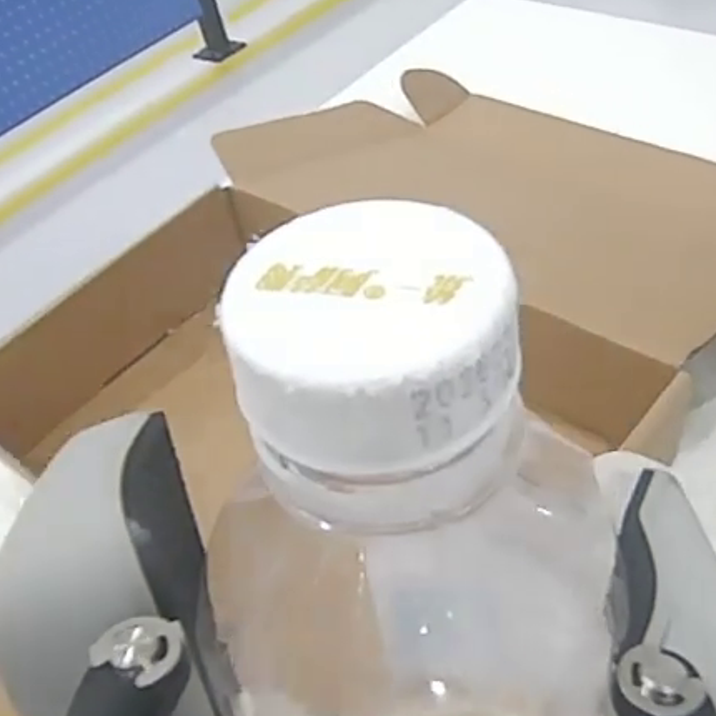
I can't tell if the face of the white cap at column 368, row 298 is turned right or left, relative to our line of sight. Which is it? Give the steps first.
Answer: Normal (right, down, forward): x=-0.14, y=-0.71, z=-0.69
Result: left
